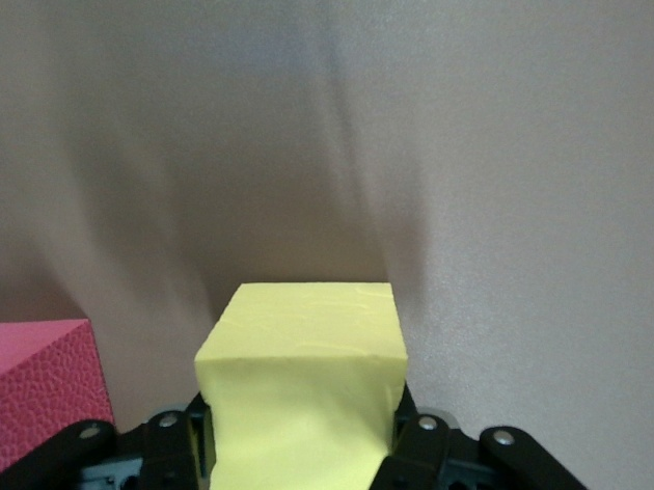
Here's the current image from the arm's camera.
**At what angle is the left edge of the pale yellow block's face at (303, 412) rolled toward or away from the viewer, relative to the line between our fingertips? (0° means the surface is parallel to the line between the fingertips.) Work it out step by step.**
Normal (right, down, forward): (-0.06, 0.27, -0.96)
Line between the fingertips: (1.00, -0.02, -0.02)
Result: 2° away

